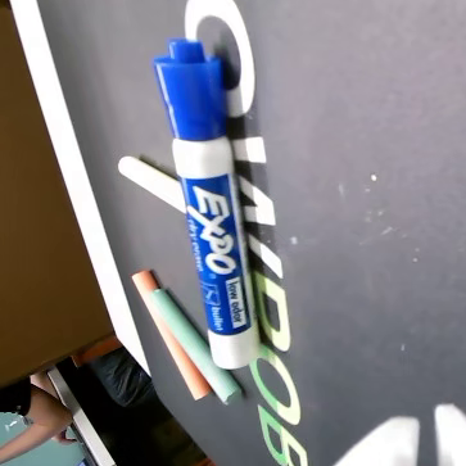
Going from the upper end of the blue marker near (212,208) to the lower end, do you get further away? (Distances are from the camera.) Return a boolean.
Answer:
true
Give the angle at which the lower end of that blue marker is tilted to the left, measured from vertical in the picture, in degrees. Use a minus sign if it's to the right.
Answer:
-10
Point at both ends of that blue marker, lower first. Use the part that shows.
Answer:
(239,367) and (183,40)
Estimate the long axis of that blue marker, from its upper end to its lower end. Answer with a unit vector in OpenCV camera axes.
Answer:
[0.13, 0.89, 0.44]
